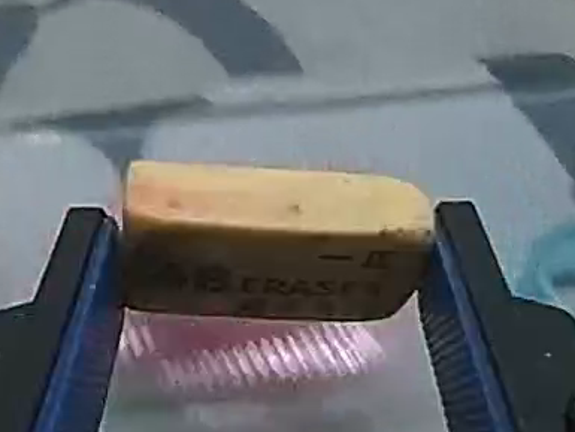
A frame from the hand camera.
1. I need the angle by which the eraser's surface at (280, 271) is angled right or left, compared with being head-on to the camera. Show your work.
Normal (right, down, forward): (0.02, 0.78, -0.63)
Result: Right by 1 degree.
